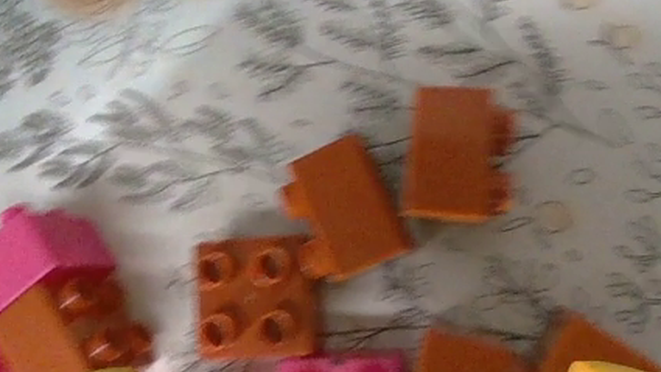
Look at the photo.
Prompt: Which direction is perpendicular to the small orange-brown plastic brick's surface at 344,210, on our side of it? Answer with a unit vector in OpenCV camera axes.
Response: x=-0.24, y=-0.13, z=-0.96

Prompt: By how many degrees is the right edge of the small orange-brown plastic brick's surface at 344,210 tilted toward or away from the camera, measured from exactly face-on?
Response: toward the camera by 12°

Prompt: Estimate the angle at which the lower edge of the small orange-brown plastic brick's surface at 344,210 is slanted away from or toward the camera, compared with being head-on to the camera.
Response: toward the camera by 5°

